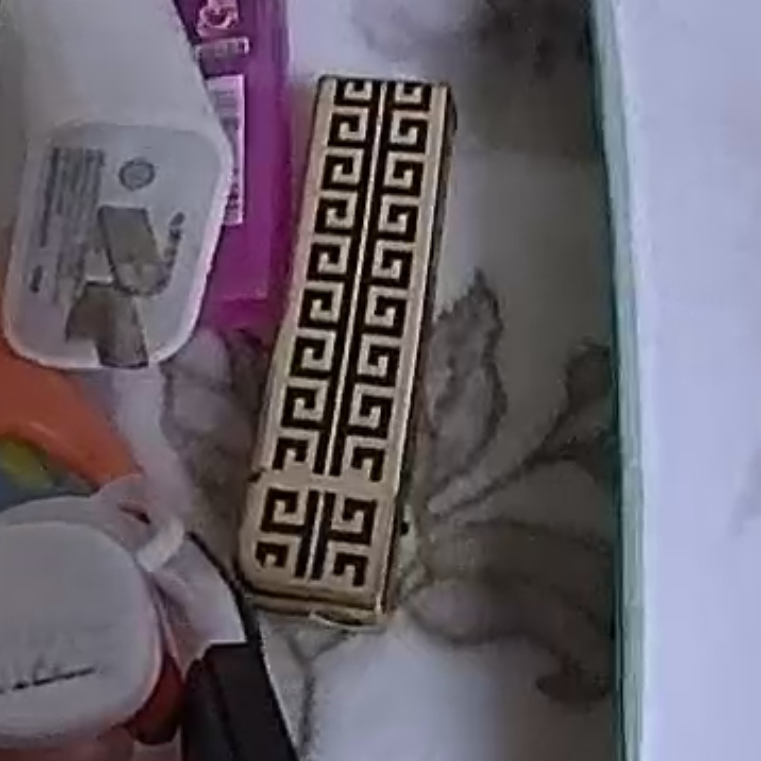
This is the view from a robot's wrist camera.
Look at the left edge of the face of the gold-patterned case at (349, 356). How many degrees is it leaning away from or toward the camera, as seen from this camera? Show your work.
Normal (right, down, forward): x=-0.05, y=-0.38, z=-0.92
Result: 4° away.
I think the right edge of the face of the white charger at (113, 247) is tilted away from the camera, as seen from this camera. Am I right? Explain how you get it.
Normal (right, down, forward): x=0.27, y=0.65, z=-0.71
Result: Yes.
